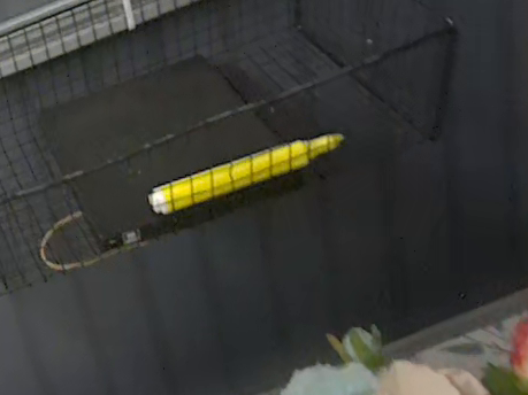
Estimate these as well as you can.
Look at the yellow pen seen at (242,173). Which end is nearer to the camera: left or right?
Left.
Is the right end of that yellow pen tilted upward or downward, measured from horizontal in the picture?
Up.
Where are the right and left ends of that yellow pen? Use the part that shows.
(343,138) and (150,204)
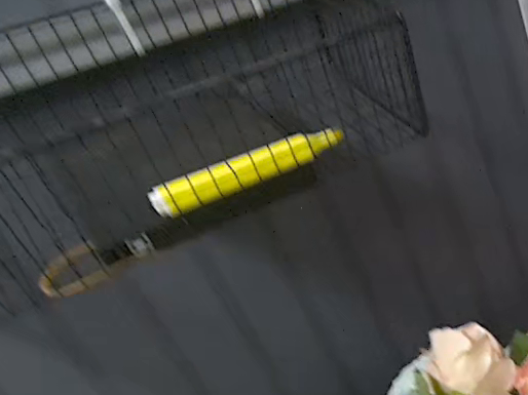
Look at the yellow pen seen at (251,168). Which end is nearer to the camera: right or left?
Left.
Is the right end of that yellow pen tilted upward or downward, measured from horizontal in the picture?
Up.
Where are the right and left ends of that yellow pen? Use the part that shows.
(342,132) and (152,206)
